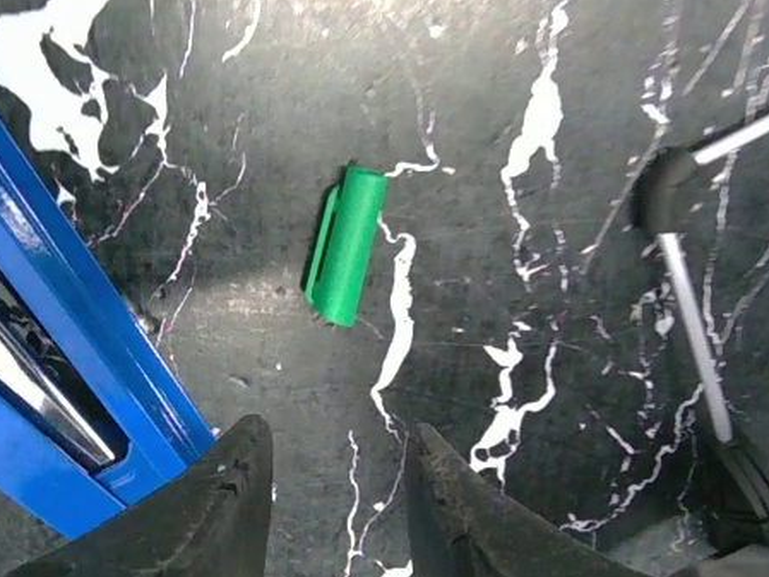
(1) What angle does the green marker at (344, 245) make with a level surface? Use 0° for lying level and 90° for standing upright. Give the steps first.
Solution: Ends: upper (366, 167); lower (322, 320)
Axis, lower to upper (right, down, forward): (0.28, -0.92, -0.27)
Up: (0.29, 0.34, -0.89)
Result: 1°
